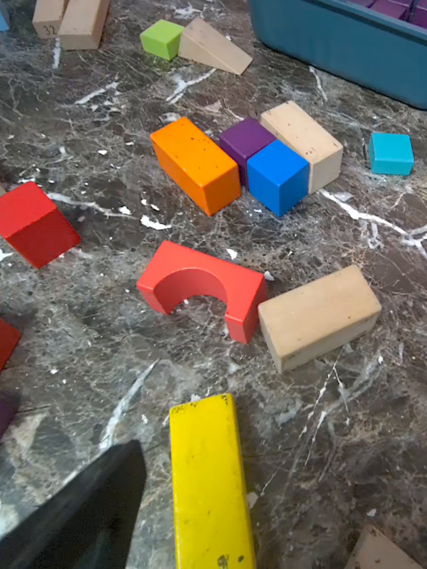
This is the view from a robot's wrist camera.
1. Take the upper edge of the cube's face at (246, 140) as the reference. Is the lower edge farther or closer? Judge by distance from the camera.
closer
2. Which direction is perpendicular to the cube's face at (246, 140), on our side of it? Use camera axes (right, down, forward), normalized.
[-0.17, -0.45, -0.87]
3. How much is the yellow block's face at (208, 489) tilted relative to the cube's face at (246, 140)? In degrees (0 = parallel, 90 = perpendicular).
1 deg
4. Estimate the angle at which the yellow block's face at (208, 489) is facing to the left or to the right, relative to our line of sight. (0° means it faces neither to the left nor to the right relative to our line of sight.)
10 deg left
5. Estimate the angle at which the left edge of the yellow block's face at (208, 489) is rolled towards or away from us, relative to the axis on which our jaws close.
4 deg towards
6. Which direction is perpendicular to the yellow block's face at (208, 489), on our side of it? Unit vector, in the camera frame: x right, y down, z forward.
[-0.16, -0.47, -0.87]
